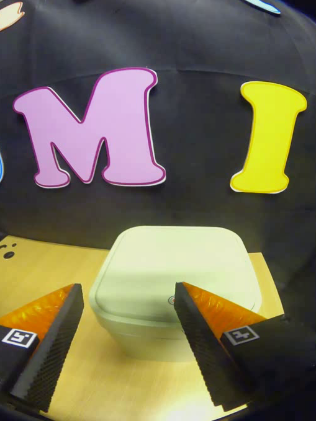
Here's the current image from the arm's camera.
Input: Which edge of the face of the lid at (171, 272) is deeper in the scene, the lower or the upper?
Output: Upper
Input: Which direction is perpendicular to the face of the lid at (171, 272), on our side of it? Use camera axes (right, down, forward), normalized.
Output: [-0.04, -0.88, -0.47]
